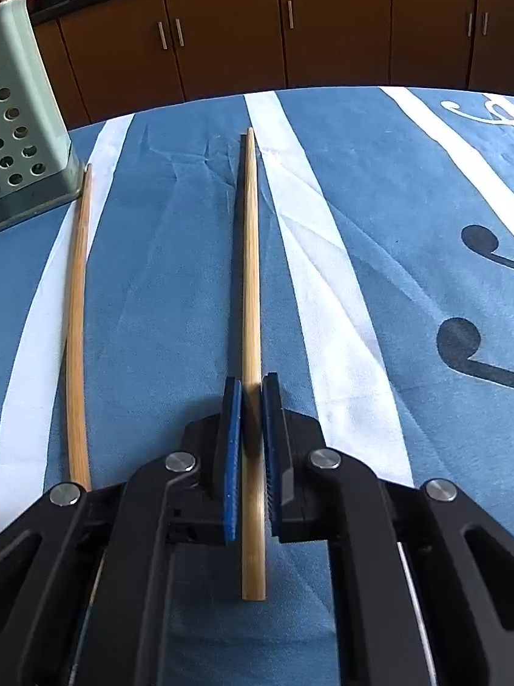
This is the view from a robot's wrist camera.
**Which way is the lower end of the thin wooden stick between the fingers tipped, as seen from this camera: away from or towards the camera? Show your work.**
Ends: lower column 254, row 600; upper column 250, row 127
Axis, upper to lower (right, down, forward): x=0.01, y=0.85, z=-0.52
Result: towards

